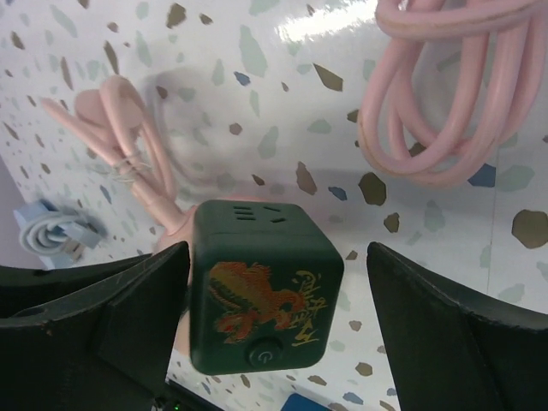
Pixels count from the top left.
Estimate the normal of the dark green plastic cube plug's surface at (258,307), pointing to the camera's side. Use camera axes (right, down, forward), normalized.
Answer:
x=0.19, y=0.28, z=-0.94
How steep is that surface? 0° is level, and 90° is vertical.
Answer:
46 degrees
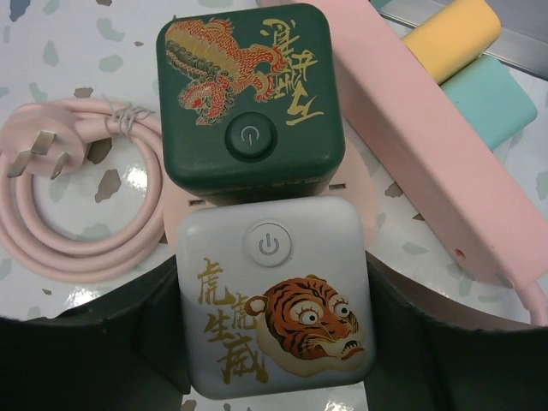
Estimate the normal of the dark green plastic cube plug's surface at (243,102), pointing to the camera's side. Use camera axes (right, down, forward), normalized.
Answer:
x=-0.05, y=-0.10, z=-0.99
